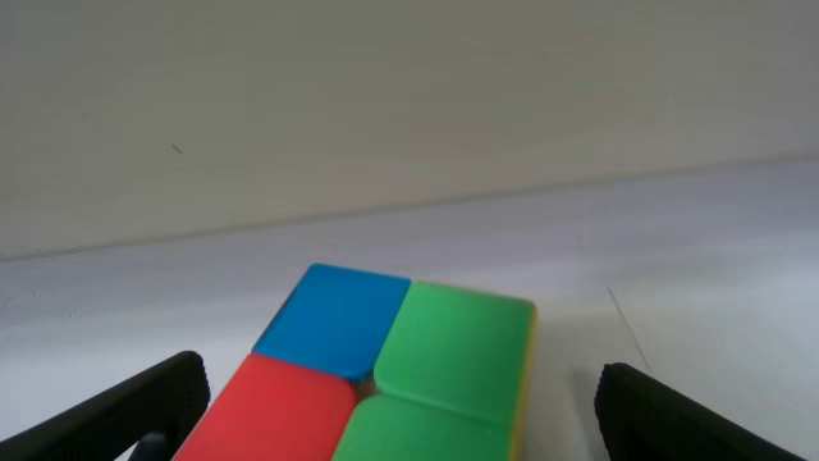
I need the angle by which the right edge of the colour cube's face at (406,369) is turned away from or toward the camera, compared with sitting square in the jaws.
3 degrees toward
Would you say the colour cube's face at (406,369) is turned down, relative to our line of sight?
no
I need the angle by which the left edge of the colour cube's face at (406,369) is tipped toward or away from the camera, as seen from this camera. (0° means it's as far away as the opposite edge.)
2 degrees away
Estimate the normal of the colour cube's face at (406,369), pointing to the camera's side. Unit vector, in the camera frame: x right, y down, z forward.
[-0.03, -0.75, -0.67]
